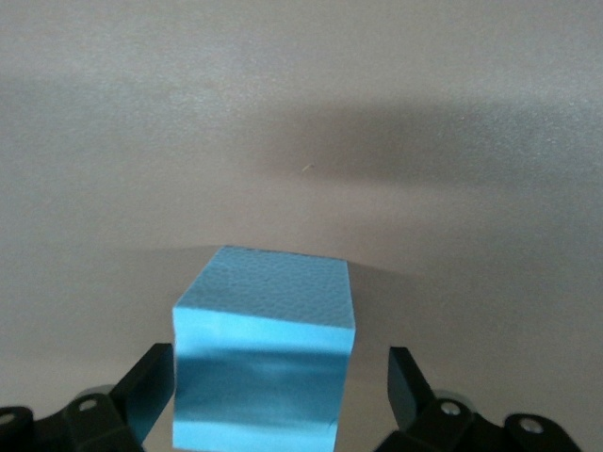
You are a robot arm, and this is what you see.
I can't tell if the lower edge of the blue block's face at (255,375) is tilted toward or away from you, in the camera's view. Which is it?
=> away
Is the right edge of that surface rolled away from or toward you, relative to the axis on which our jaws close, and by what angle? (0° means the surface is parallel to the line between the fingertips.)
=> toward by 3°
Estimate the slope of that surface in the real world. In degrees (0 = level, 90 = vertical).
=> 1°
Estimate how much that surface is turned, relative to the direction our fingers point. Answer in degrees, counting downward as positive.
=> 10
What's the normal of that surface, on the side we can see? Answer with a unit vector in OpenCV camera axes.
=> (-0.05, 0.25, -0.97)
